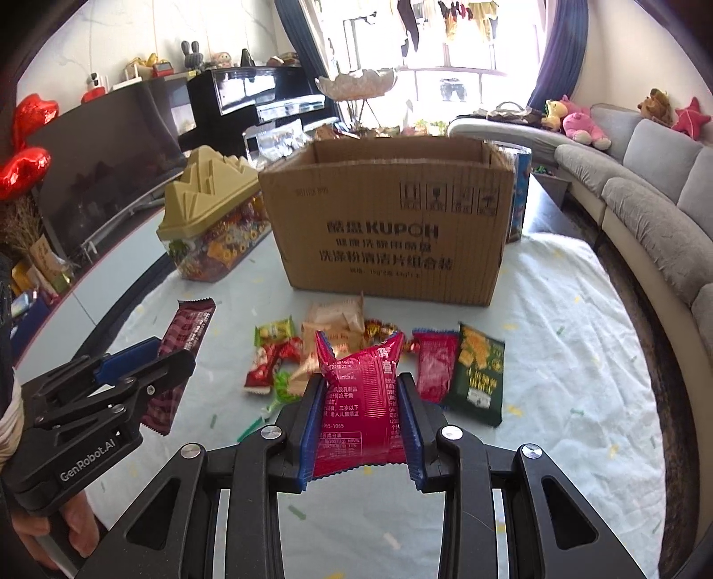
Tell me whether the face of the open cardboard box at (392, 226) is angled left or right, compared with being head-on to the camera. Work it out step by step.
Normal (right, down, forward): [-0.27, 0.67, -0.70]
Result: Left.
